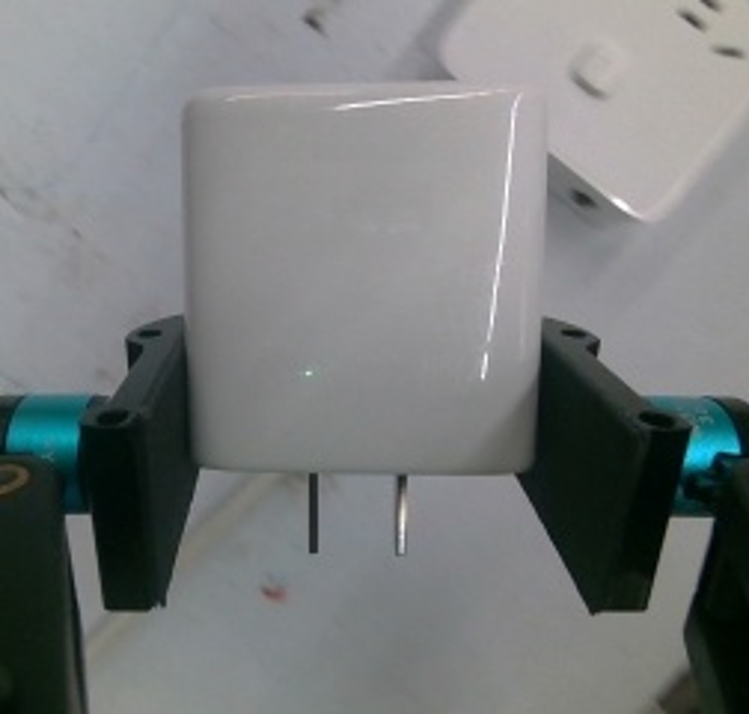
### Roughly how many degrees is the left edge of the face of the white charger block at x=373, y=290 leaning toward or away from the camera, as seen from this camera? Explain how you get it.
Normal (right, down, forward): x=0.06, y=0.14, z=-0.99
Result: Toward by 4°

